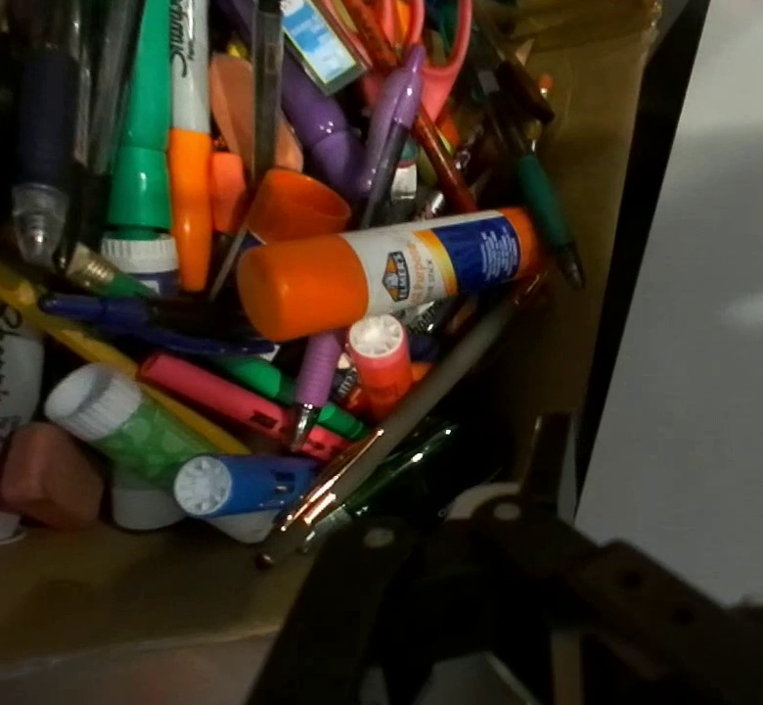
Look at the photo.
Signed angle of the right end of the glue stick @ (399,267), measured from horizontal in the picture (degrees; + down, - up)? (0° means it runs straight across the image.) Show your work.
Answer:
Ends: right (540,238); left (241,299)
Result: -12
